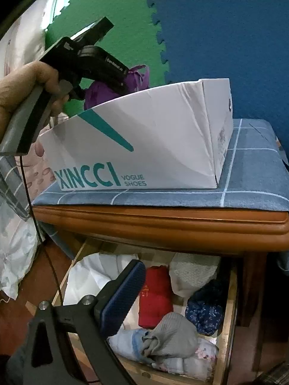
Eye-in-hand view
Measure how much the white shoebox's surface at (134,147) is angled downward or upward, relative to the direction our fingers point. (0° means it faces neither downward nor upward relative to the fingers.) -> 27 degrees downward
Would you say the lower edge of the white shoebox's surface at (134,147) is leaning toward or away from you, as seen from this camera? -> away from me
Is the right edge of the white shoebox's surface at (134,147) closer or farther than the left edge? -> closer
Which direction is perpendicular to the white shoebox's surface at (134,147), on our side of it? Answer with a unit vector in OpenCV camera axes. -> (-0.44, 0.61, -0.66)
